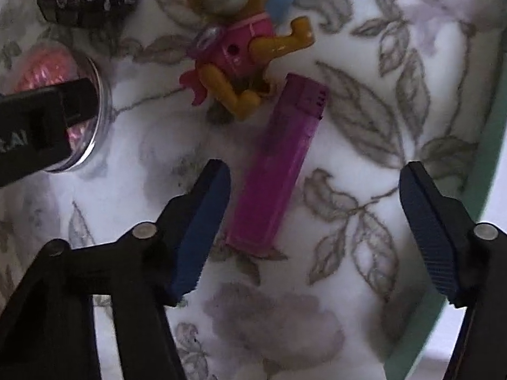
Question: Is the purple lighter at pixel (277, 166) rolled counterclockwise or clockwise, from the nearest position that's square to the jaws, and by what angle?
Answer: 23° clockwise

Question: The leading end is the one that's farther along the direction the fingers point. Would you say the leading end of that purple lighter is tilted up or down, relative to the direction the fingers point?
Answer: Up

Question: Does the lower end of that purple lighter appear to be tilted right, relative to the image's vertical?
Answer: No

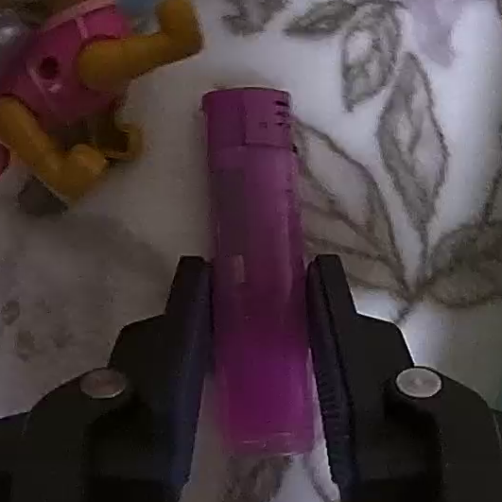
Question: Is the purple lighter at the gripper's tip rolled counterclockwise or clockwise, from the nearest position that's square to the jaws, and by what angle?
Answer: 5° counterclockwise

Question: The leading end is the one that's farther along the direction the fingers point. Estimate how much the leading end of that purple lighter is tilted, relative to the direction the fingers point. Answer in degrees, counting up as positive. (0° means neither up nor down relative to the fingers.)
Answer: 58

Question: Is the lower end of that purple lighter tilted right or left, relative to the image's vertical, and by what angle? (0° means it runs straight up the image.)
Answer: 4° right

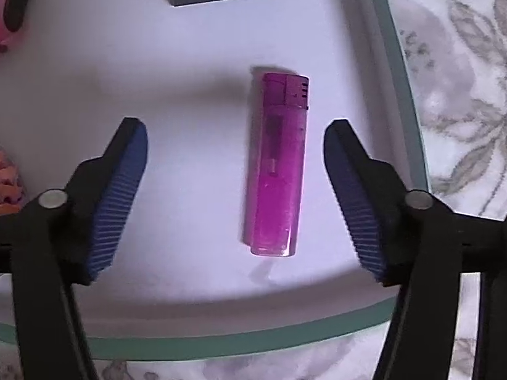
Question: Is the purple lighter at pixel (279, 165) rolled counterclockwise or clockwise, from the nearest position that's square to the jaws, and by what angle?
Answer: 10° clockwise

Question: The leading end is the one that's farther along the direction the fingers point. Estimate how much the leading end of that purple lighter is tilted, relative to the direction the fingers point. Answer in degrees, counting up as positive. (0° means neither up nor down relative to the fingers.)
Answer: 59

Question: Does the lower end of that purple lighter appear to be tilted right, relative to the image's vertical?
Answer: No

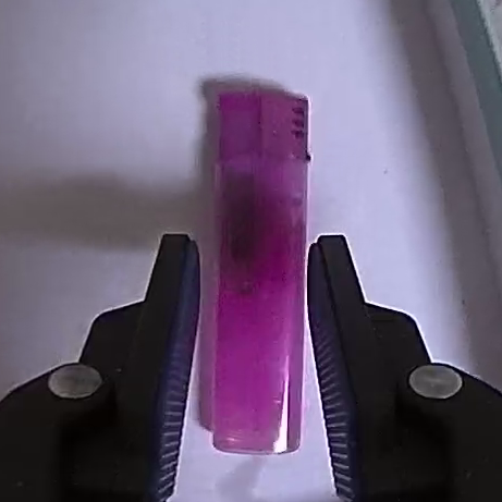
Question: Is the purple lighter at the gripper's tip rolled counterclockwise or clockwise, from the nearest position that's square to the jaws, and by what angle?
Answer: 3° clockwise

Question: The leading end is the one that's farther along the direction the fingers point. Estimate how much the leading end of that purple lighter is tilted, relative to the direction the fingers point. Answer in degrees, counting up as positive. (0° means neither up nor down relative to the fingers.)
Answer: 62

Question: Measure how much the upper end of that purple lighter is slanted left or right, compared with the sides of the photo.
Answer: 2° right

